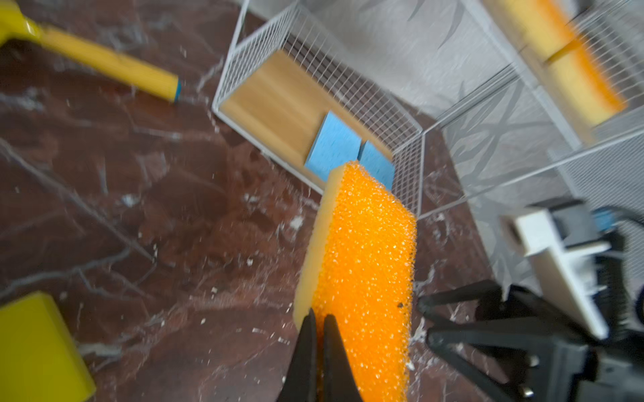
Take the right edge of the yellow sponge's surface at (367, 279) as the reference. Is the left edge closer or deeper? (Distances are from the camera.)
closer
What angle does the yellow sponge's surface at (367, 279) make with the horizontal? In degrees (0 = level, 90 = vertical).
7°
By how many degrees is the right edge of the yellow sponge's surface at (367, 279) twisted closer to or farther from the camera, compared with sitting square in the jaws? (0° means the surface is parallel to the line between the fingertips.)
farther from the camera by 38°
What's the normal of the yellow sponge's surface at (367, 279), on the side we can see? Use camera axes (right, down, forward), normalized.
(0.62, -0.28, -0.73)
